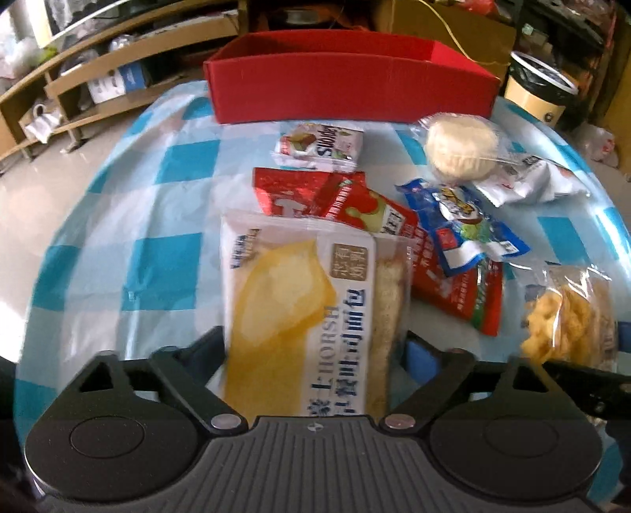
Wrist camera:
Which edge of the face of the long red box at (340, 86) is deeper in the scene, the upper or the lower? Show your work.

Normal (right, down, forward): (0.04, 0.80, -0.60)
Result: the lower edge

